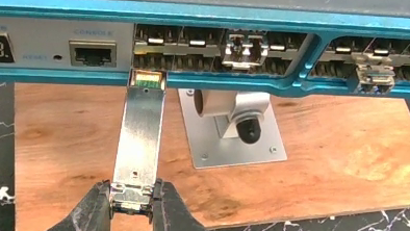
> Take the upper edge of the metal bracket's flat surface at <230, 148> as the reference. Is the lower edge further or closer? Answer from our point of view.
Closer
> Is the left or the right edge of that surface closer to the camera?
Left
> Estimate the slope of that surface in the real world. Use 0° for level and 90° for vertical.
1°
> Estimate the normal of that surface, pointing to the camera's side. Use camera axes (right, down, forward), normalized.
[0.23, -0.48, -0.85]
